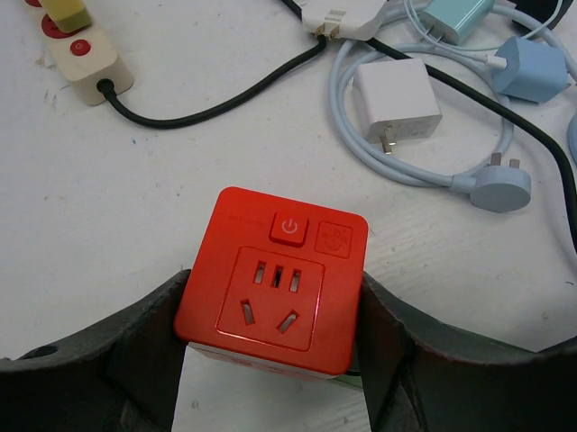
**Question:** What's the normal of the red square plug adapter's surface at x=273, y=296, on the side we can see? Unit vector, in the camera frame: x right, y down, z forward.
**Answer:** (0.03, -0.39, -0.92)

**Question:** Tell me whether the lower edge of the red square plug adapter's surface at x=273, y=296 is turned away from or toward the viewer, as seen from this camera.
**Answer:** Toward the viewer

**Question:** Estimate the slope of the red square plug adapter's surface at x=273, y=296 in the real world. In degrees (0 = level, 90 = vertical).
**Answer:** 3 degrees

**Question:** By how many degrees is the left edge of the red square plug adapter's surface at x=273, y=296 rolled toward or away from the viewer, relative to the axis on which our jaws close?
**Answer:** Toward the viewer by 2 degrees

